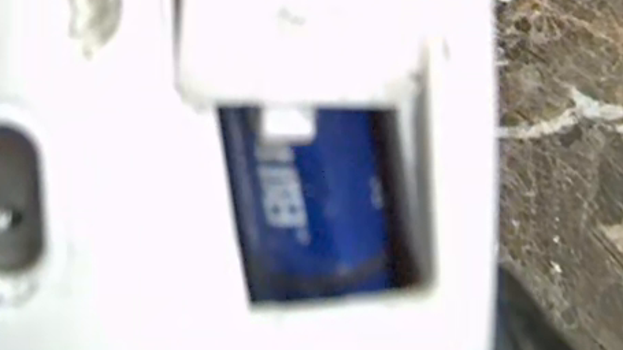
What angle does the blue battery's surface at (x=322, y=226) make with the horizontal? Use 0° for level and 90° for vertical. 36 deg
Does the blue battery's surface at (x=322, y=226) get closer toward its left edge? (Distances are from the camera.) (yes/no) yes
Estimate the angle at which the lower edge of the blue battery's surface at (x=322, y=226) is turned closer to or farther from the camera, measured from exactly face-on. farther by 28 deg
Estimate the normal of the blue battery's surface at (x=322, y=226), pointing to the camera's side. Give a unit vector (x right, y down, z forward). (0.20, 0.41, -0.89)
